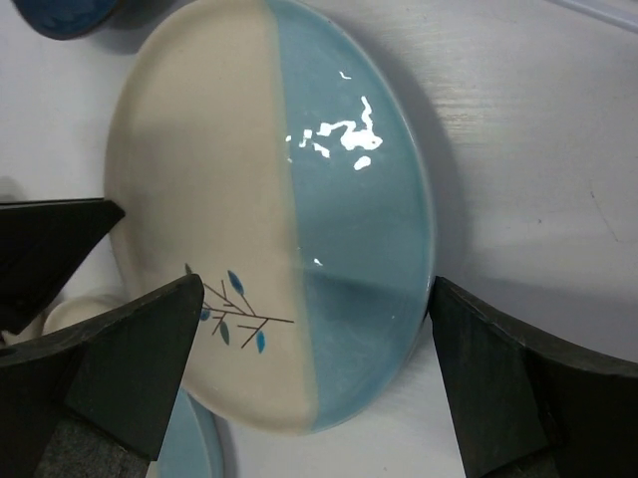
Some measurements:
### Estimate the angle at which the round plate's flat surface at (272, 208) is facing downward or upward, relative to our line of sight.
10° downward

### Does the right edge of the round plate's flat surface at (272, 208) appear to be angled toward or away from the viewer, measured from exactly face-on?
toward the viewer

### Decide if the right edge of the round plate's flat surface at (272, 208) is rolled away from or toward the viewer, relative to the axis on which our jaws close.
toward the viewer

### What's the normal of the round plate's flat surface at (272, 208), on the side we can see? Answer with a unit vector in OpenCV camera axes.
(-0.52, 0.19, -0.83)

